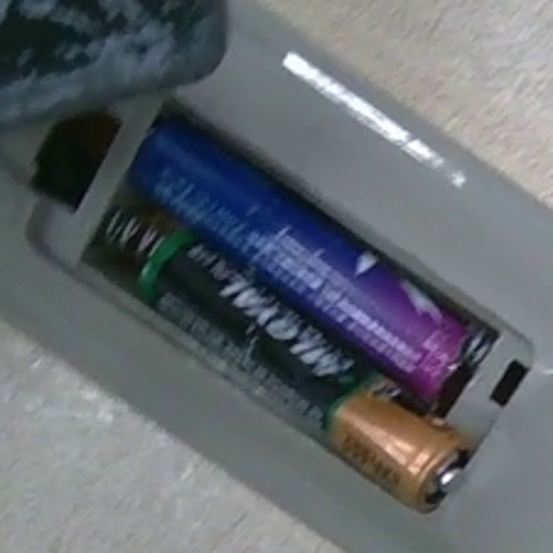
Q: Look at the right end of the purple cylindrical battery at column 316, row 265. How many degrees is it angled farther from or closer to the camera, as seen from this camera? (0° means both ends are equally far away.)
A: 14 degrees closer
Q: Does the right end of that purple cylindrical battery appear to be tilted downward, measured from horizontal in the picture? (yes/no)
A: Yes
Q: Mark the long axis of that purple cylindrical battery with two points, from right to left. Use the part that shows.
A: column 467, row 379 and column 147, row 137
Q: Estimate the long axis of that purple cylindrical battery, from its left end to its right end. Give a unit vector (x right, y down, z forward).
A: x=0.78, y=0.58, z=-0.26
